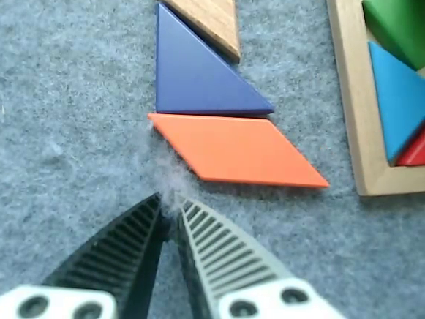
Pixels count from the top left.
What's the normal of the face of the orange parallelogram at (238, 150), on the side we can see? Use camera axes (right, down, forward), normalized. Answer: x=0.02, y=-0.10, z=-1.00
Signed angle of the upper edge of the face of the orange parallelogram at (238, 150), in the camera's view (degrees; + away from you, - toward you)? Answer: 7
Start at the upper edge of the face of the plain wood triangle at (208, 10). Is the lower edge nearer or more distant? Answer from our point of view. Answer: nearer
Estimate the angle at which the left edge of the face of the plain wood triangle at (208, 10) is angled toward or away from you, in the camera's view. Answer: 1° away
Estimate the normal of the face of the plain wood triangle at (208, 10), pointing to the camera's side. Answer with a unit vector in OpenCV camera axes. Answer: x=0.00, y=-0.09, z=-1.00
